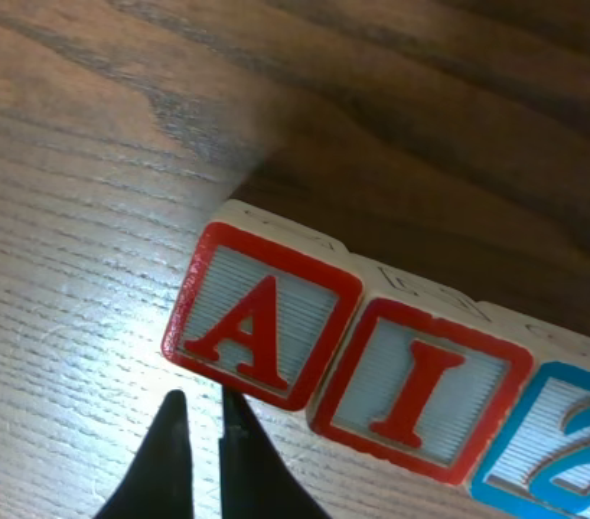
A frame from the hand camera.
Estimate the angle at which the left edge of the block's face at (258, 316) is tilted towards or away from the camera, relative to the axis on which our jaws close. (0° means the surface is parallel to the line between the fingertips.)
10° away.

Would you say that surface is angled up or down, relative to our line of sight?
Down.

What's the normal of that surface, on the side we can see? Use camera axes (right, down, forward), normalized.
x=0.03, y=0.24, z=-0.97

